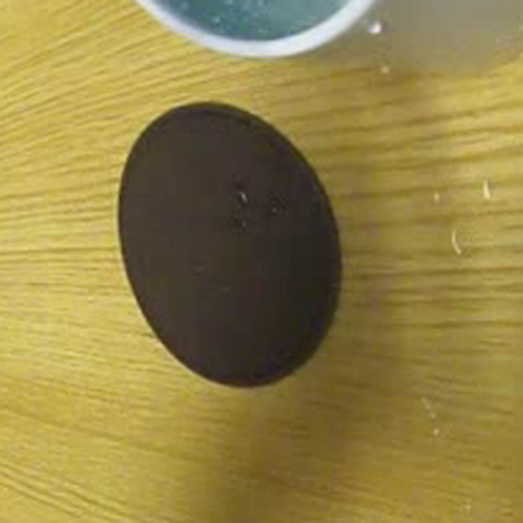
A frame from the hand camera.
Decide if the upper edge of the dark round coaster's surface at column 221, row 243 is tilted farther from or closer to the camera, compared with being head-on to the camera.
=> Closer to the camera
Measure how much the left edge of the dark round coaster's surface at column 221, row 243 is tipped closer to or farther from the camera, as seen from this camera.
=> Farther from the camera by 36°
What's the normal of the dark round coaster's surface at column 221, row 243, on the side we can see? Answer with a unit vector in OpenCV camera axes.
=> [-0.55, 0.16, -0.82]
